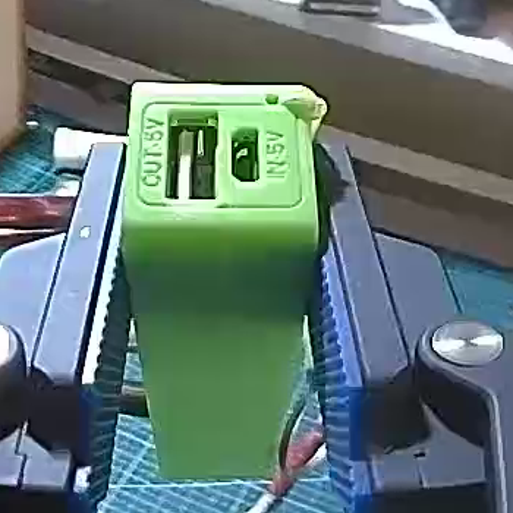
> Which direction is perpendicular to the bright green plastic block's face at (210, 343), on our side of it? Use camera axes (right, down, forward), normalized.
[0.08, 0.82, -0.57]
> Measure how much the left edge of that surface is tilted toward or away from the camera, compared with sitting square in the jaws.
toward by 3 degrees
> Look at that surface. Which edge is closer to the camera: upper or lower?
upper
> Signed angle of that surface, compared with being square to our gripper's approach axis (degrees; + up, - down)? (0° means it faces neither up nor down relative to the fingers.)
-20
